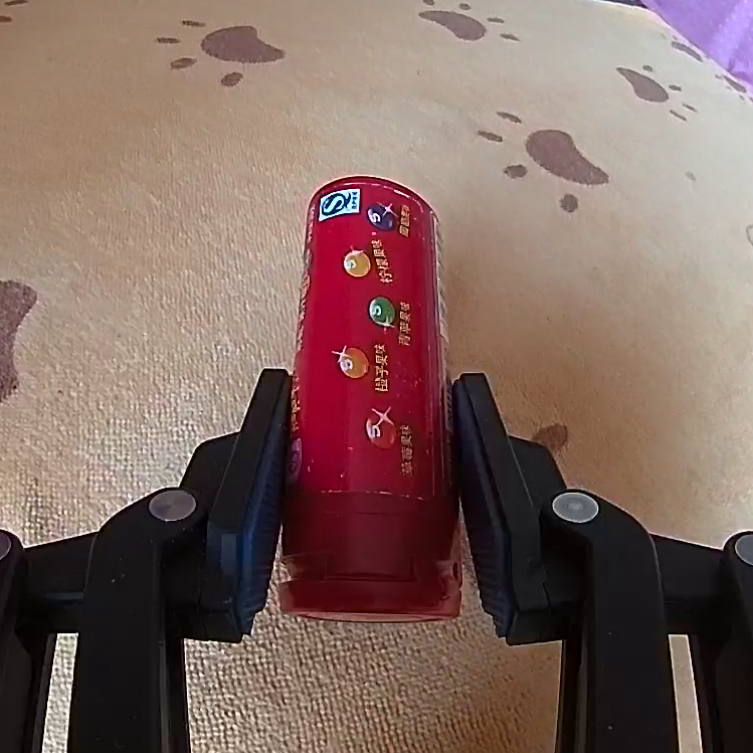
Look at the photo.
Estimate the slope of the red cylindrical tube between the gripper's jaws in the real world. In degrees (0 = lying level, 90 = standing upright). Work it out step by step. Ends: lower [374, 621]; upper [370, 177]
Axis, upper to lower (right, down, forward): (0.01, 0.91, -0.42)
Up: (0.20, -0.55, -0.81)
Result: 9 degrees
